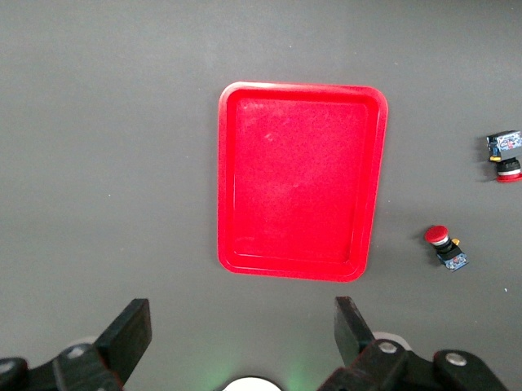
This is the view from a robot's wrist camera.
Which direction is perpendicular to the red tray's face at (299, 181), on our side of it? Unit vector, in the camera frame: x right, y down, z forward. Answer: [-0.10, 0.25, -0.96]
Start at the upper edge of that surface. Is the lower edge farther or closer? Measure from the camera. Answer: farther
